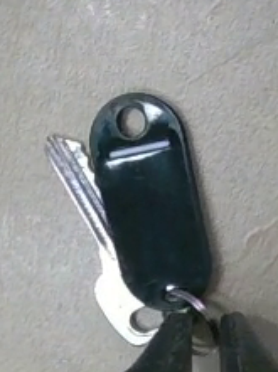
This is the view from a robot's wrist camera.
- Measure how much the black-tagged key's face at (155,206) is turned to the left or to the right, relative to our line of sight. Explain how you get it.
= Normal (right, down, forward): (-0.35, 0.15, -0.92)
Result: To the left by 19 deg.
